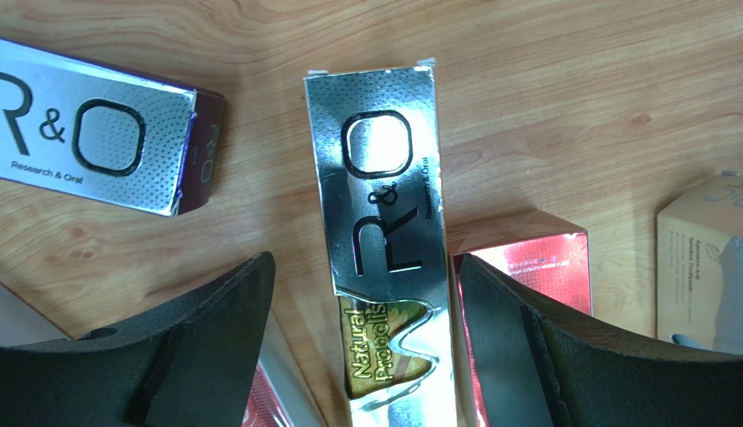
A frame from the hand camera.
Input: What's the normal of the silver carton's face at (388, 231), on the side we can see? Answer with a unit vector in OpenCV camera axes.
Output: [0.07, 0.21, -0.97]
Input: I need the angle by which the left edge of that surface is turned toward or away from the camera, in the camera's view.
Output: 7° toward the camera
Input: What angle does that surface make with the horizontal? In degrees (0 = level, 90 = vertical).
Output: 1°
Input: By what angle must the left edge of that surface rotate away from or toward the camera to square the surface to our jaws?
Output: turn it 4° away from the camera
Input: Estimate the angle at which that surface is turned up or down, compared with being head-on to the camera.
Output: 15° down
